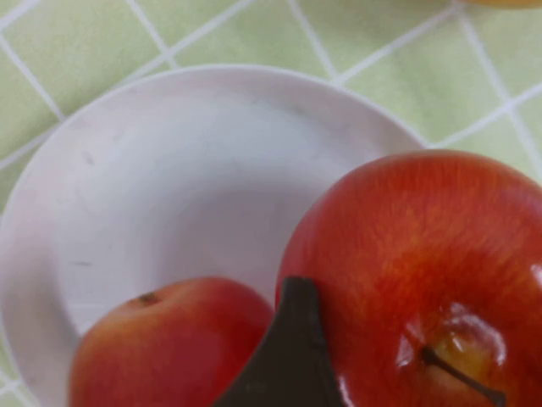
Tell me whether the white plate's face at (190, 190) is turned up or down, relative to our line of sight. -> Down.
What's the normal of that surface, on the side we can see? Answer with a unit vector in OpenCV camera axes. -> [-0.05, 0.27, -0.96]
